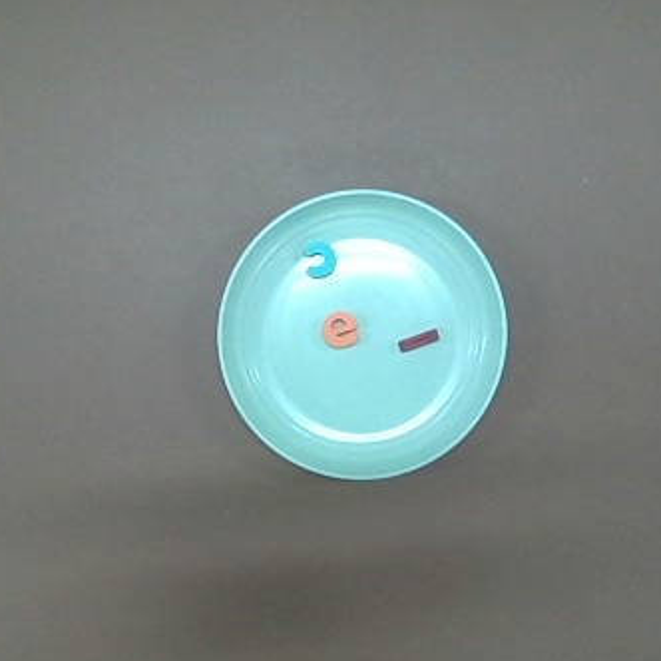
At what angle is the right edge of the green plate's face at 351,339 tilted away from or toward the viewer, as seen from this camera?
3 degrees away from the viewer
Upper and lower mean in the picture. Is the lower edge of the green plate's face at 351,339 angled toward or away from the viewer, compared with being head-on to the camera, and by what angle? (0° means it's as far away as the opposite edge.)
2 degrees away from the viewer
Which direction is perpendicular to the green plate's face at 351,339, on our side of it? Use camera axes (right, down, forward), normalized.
[0.03, 0.03, -1.00]
